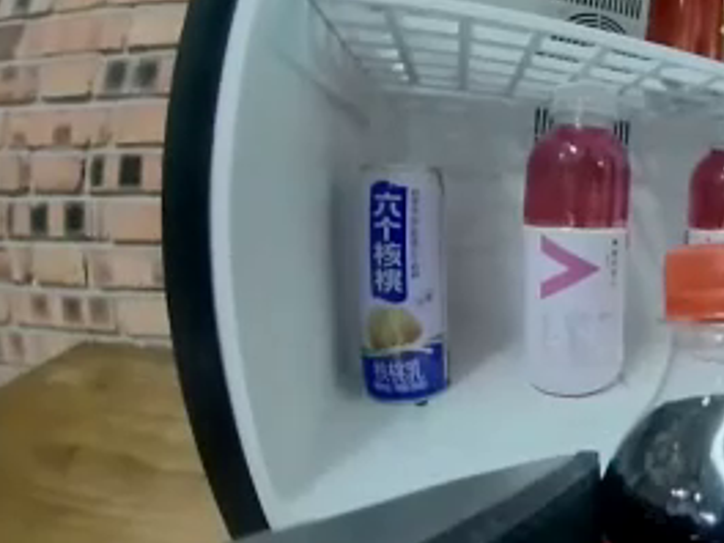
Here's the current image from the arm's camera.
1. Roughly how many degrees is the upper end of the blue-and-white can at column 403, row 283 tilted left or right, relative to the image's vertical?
left by 3 degrees
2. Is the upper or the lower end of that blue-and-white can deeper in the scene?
the lower end
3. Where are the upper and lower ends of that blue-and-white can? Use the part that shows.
column 403, row 166 and column 413, row 400
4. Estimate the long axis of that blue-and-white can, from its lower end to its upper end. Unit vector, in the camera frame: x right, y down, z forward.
x=-0.05, y=-0.98, z=-0.17
